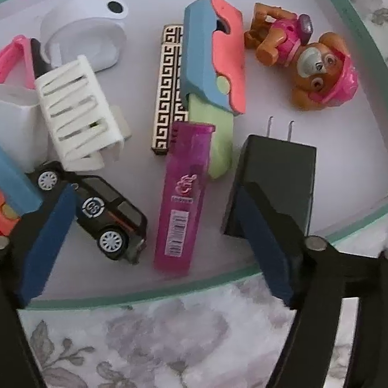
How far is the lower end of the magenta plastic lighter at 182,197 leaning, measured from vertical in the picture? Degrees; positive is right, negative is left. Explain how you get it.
Ends: lower 168,272; upper 194,121
Result: -10
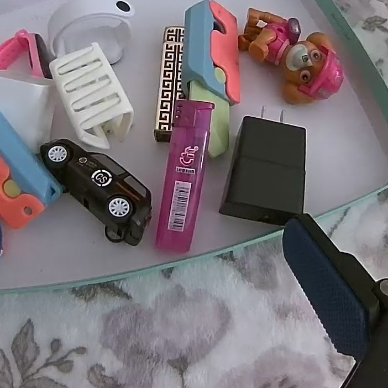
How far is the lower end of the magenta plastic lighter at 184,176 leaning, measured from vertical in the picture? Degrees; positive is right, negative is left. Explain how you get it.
Ends: lower 171,251; upper 196,100
Result: -9
